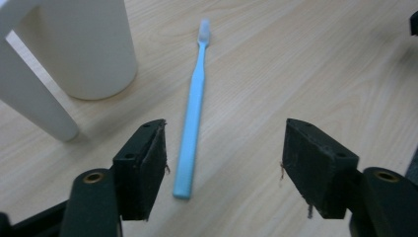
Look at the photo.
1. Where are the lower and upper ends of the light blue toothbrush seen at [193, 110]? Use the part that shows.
[180, 198] and [207, 19]
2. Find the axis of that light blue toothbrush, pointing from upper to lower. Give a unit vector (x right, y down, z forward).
[-0.08, 0.83, -0.55]
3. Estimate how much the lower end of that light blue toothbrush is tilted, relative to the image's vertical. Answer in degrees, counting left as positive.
8
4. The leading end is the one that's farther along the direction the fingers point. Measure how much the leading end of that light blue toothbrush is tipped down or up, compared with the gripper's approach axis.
up by 39°
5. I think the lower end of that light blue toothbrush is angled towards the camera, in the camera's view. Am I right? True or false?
true
